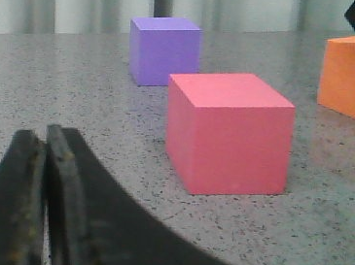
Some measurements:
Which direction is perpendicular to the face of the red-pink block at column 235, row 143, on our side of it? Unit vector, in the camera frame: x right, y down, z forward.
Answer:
(0.23, 0.44, -0.87)
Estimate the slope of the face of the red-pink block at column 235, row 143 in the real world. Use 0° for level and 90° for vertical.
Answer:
90°
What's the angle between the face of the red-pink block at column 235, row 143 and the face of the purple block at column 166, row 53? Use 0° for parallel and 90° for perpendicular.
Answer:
1°
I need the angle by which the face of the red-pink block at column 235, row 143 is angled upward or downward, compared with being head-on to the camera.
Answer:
28° downward
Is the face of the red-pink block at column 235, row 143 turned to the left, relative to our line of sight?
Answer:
nope
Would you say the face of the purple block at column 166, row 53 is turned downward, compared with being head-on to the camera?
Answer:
yep
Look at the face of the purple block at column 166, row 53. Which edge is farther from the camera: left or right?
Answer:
the right edge
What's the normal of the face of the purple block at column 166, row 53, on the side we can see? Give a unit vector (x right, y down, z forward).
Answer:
(0.23, 0.45, -0.87)
